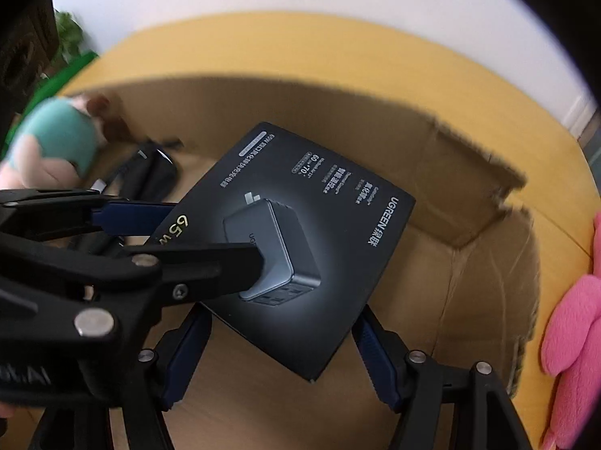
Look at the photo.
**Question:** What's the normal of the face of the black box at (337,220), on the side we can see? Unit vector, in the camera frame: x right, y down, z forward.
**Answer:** (0.03, -0.43, -0.90)

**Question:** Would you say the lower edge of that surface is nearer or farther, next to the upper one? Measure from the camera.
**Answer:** nearer

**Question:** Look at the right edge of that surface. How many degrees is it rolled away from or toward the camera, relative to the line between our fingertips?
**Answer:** 3° toward the camera

